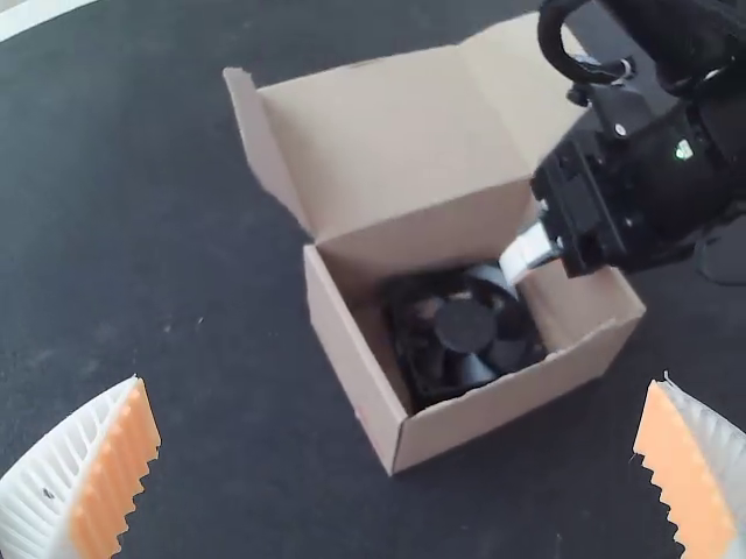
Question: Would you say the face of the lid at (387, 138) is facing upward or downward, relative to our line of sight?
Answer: upward

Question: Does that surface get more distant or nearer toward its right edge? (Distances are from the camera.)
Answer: more distant

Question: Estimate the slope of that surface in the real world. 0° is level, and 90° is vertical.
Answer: 14°

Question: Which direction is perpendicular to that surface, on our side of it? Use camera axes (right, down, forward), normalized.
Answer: x=0.14, y=-0.39, z=-0.91

